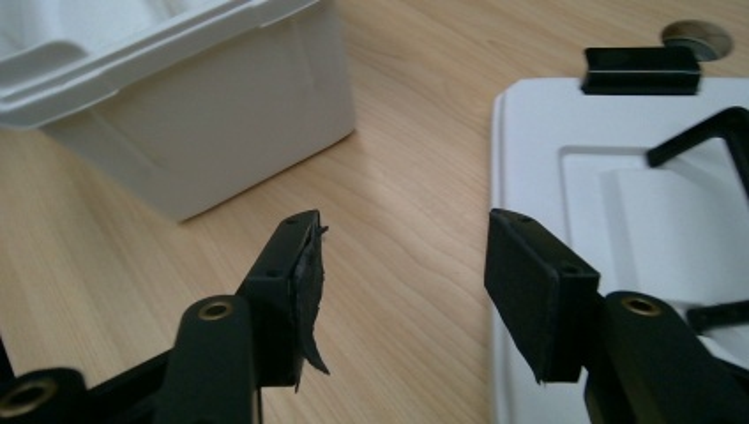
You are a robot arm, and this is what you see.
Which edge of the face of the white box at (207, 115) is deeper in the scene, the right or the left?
right
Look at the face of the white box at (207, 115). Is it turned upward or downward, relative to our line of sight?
down
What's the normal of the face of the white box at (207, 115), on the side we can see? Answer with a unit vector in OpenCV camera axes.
x=0.50, y=0.76, z=-0.42
